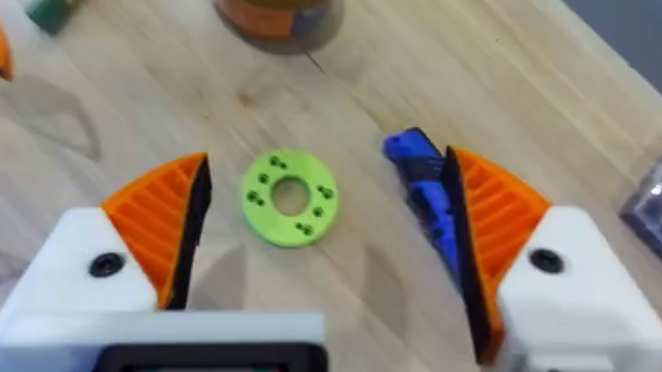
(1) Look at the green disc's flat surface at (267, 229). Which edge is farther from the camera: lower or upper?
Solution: the upper edge
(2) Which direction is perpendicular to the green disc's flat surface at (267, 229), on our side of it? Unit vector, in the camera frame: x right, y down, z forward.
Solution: (0.21, -0.24, -0.95)
